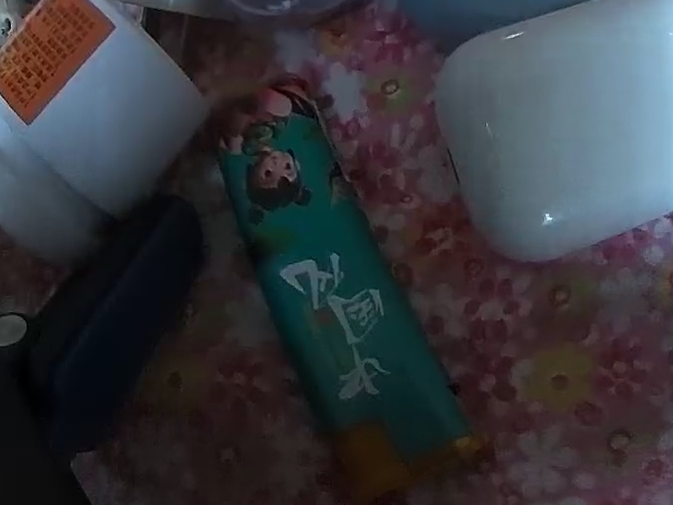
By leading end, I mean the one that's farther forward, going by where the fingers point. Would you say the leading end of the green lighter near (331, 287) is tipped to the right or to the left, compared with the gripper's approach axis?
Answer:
To the left.
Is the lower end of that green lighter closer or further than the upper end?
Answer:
Closer.
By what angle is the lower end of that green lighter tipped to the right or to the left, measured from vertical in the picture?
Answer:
To the right by 26°.
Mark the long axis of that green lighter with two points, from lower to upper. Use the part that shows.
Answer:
(432, 474) and (247, 90)
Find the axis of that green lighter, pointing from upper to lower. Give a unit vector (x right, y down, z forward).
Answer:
[0.40, 0.86, -0.32]
